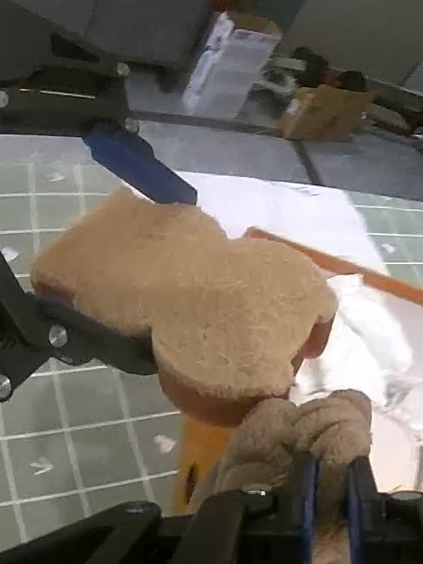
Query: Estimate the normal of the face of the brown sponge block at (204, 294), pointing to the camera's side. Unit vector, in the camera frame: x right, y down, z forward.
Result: (0.06, -0.61, -0.79)
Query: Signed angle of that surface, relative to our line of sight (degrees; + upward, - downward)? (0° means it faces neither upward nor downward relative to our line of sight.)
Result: 36
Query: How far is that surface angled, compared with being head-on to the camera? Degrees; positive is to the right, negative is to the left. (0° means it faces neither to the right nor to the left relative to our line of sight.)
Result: 4
